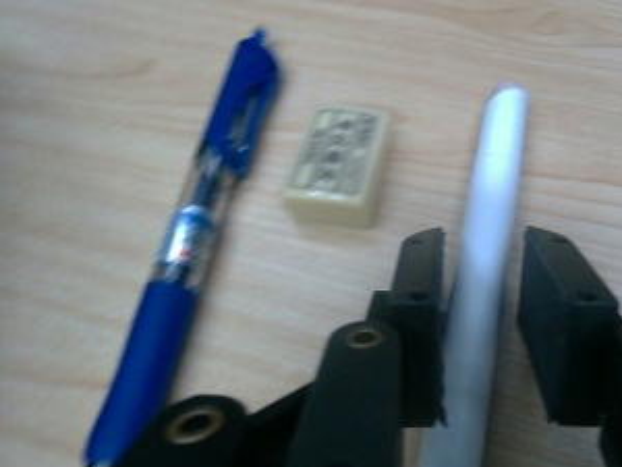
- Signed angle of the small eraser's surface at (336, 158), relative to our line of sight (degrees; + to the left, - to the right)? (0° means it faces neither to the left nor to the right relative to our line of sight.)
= 14
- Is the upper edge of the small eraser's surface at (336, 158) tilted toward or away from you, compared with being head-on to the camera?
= Away from me.
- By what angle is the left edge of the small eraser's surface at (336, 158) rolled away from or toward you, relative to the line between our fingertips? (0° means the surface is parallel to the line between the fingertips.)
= 1 deg away from me.
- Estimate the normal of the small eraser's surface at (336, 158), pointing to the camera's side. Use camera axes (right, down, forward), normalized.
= [-0.25, -0.48, -0.84]
